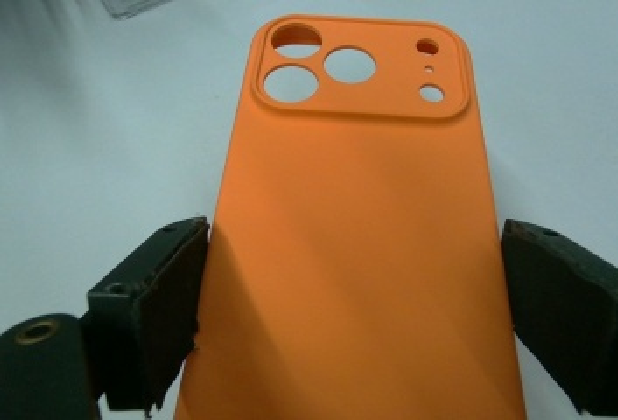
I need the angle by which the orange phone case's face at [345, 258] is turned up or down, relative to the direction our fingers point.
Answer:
up by 43°
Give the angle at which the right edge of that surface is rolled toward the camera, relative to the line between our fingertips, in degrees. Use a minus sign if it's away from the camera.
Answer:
2
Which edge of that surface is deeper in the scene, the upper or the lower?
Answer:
the upper edge
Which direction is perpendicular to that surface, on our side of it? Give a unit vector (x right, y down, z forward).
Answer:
(-0.03, -0.42, -0.91)
